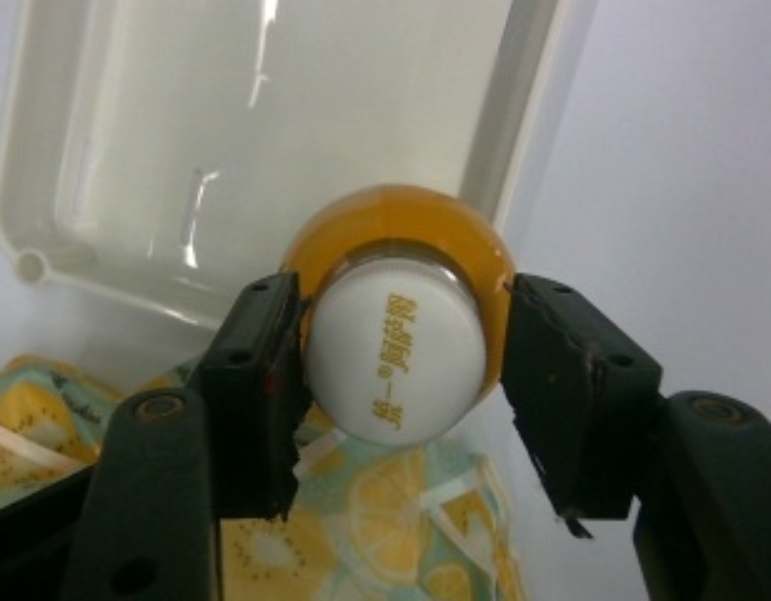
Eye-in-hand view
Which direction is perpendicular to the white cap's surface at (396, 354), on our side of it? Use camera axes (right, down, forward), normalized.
(-0.06, 0.25, -0.97)
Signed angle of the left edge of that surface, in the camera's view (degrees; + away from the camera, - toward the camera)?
3
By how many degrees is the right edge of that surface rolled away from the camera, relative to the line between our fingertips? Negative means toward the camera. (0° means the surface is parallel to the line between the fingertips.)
-7
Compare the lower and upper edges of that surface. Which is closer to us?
Upper
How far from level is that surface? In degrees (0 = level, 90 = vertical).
6°
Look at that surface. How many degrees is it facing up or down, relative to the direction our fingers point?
Up by 3°
